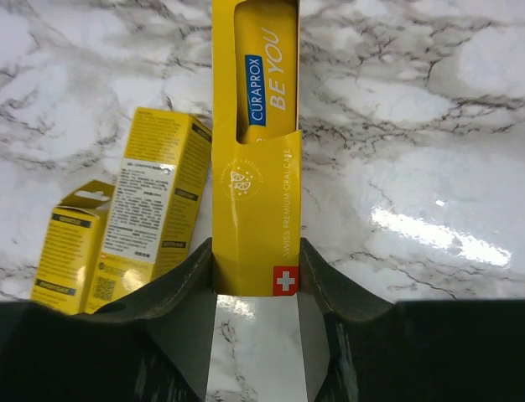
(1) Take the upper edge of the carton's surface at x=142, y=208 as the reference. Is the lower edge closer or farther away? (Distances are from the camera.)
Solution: Closer.
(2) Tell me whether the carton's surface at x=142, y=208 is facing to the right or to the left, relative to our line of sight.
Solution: To the left.
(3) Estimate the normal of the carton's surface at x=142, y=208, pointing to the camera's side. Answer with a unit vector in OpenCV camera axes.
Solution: (-0.19, -0.14, -0.97)
